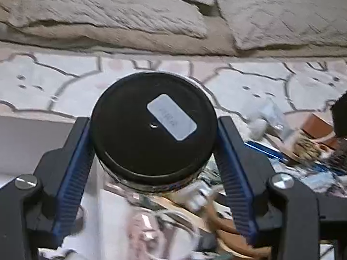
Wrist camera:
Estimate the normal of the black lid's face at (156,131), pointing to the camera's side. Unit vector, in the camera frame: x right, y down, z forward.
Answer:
x=0.08, y=-0.41, z=-0.91
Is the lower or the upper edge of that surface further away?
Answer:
the upper edge
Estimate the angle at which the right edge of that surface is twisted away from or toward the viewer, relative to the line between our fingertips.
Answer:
0 deg
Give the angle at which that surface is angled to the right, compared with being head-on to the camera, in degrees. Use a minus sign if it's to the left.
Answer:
2
